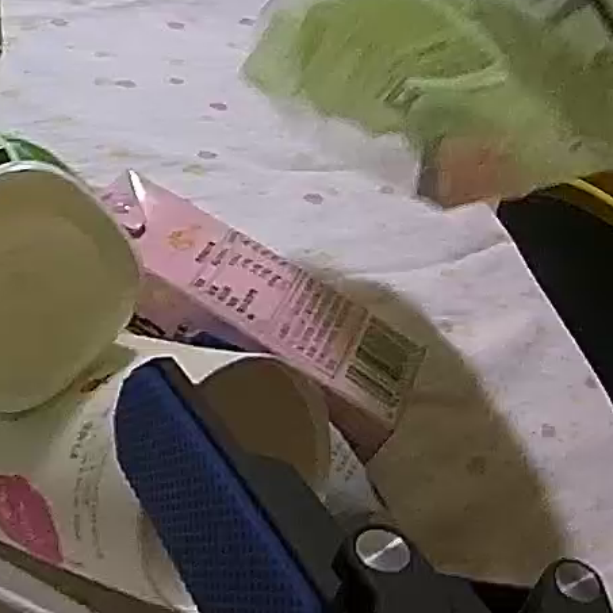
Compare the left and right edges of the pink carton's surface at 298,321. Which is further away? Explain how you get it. Normal (right, down, forward): [0.38, -0.63, -0.68]
Result: The right edge
